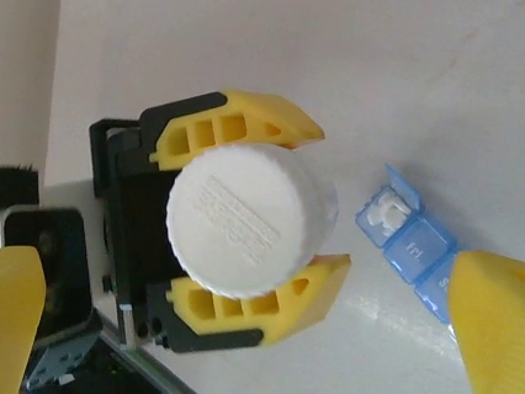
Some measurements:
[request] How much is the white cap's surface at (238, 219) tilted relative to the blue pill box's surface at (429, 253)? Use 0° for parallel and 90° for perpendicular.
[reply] 21°
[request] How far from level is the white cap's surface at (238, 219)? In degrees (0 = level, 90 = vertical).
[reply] 33°
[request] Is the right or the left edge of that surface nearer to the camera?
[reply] Right
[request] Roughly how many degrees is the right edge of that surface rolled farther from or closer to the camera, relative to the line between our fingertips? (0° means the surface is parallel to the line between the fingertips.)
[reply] 11° closer
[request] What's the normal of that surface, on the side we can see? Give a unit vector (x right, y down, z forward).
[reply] x=-0.15, y=-0.02, z=-0.99
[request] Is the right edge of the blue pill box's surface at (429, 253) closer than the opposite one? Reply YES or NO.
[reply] YES
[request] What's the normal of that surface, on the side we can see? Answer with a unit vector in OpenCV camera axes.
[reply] x=-0.49, y=-0.07, z=-0.87
